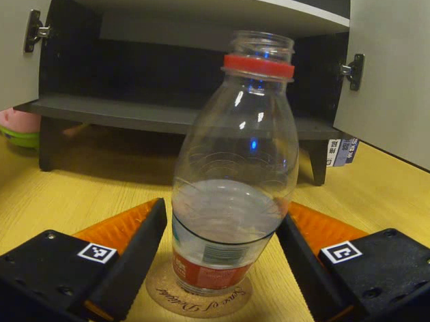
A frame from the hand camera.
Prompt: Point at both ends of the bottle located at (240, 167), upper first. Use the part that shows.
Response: (261, 32) and (207, 296)

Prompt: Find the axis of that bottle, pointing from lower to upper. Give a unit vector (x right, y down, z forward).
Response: x=0.14, y=-0.94, z=-0.31

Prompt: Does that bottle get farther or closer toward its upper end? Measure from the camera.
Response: closer

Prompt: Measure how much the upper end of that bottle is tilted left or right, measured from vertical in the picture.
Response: 12° right

